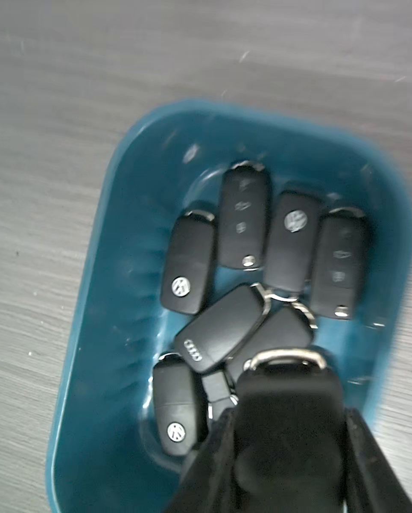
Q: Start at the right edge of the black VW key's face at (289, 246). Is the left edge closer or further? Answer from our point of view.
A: Further.
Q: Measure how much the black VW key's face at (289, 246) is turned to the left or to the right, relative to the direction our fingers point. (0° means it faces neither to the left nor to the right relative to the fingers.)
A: Left by 11 deg.
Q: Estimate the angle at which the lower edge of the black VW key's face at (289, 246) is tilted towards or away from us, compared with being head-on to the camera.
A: Towards by 2 deg.
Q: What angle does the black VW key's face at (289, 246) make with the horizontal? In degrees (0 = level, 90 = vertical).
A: 2 deg.
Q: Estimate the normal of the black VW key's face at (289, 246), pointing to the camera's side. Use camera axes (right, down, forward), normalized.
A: x=-0.47, y=0.00, z=-0.88
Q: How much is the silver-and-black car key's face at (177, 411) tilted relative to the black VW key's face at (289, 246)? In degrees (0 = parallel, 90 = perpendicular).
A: 9 deg.
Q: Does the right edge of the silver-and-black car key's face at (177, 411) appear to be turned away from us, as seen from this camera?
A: No.
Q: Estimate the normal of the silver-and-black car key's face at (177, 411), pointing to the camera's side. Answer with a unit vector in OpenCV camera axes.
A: x=-0.34, y=-0.03, z=-0.94
